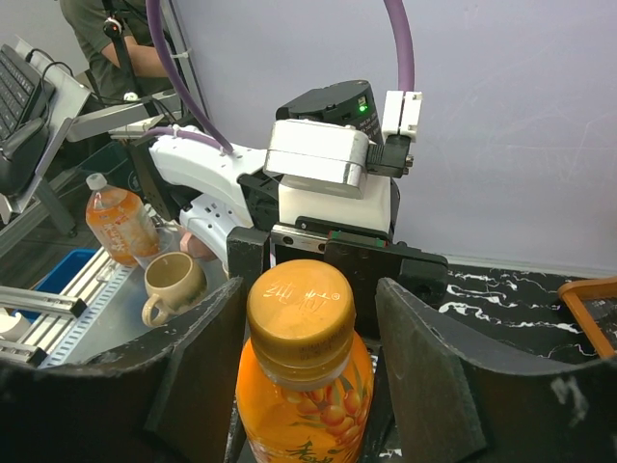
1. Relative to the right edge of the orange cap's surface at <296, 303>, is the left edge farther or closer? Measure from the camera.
farther
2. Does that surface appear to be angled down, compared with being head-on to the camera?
no
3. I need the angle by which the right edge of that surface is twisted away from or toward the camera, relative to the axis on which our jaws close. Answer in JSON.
{"direction": "toward", "degrees": 5}
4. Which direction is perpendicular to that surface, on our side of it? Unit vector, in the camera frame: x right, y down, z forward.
[-0.11, -0.71, -0.70]
